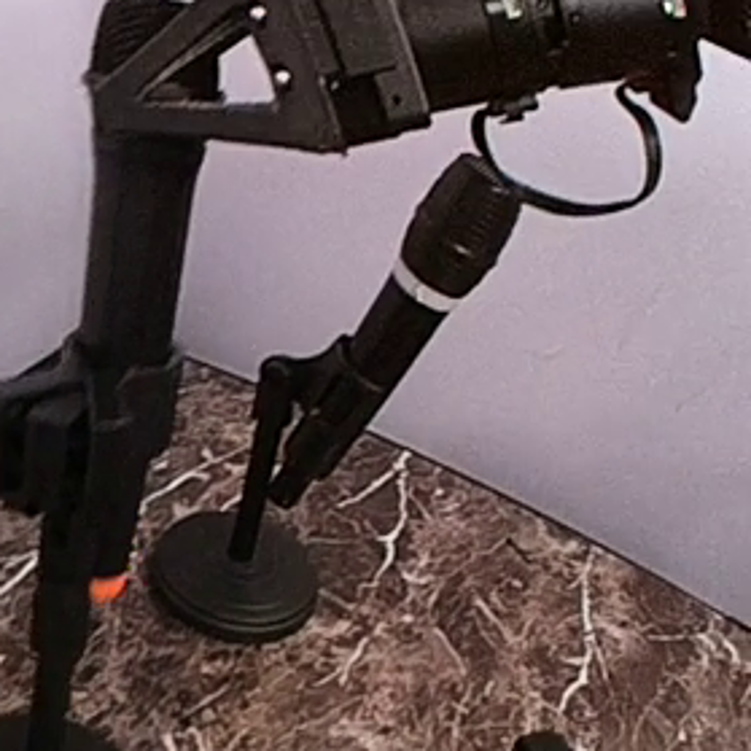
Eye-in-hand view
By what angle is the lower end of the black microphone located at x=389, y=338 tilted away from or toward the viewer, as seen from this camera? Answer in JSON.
{"direction": "away", "degrees": 29}
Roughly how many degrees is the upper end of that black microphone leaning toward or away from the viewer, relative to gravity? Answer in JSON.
{"direction": "toward", "degrees": 5}
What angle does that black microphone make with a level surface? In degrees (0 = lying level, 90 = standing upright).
72°
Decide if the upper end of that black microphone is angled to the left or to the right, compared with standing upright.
right
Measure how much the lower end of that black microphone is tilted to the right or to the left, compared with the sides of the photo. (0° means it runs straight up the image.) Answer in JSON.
{"direction": "left", "degrees": 33}
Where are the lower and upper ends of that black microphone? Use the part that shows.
x=276, y=502 and x=494, y=168
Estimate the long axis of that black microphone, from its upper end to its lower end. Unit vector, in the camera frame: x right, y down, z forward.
(-0.50, 0.71, 0.50)
